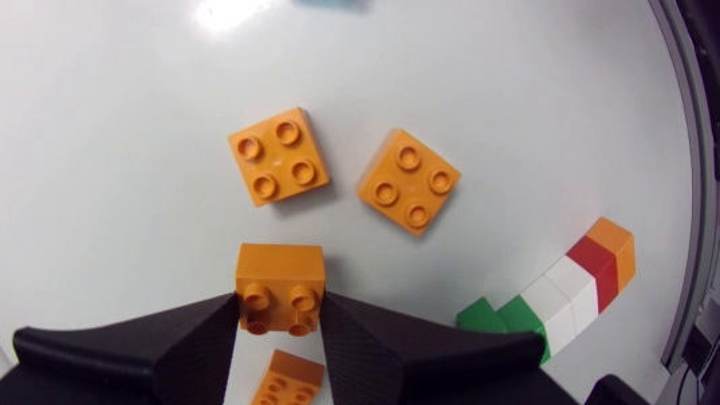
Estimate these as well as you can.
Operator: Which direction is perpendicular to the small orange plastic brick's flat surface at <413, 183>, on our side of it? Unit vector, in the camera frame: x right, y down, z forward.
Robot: x=0.09, y=0.25, z=-0.96
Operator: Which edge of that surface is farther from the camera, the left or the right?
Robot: The right edge.
